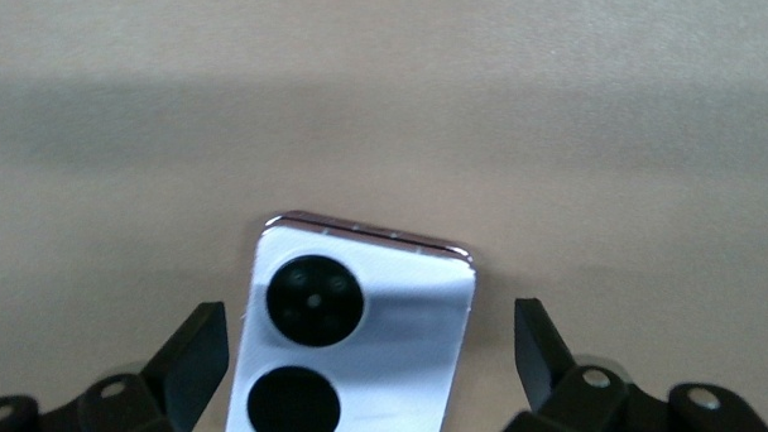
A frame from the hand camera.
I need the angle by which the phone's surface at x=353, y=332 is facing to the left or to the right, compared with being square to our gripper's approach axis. To the right by 2°.
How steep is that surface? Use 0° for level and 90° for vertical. 1°.
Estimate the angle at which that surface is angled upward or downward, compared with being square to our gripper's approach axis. 0°.
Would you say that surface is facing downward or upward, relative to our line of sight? Downward.
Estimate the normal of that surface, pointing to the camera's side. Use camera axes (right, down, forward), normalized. [0.01, 0.29, -0.96]
